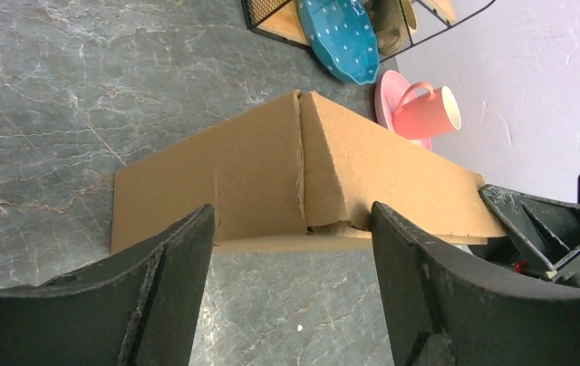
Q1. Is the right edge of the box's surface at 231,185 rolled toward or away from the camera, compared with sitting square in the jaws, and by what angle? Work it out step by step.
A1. Normal (right, down, forward): (-0.65, -0.13, -0.74)
Line between the fingertips: (1.00, 0.00, -0.02)
Result: Toward by 40 degrees.

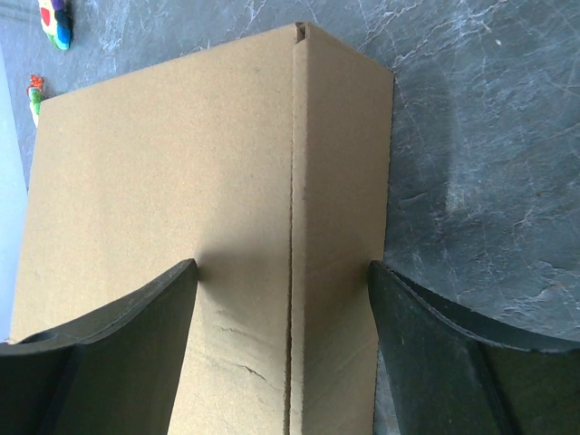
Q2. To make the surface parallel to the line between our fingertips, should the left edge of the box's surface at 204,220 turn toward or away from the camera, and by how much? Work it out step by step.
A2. Normal (right, down, forward): (-0.60, 0.04, -0.80)
Line between the fingertips: (1.00, -0.01, 0.01)
Result: Turn it toward the camera by 37 degrees.

